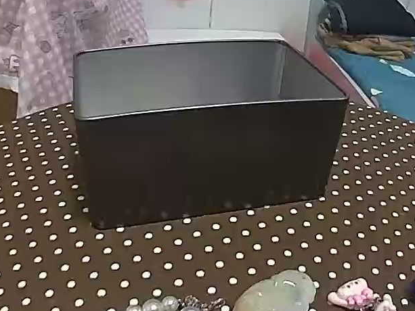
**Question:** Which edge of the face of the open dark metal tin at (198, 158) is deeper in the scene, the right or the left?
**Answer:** Right.

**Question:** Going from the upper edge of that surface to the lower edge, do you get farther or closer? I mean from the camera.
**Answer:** Farther.

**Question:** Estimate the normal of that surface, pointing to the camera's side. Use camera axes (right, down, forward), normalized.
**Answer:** [0.27, 0.56, -0.79]

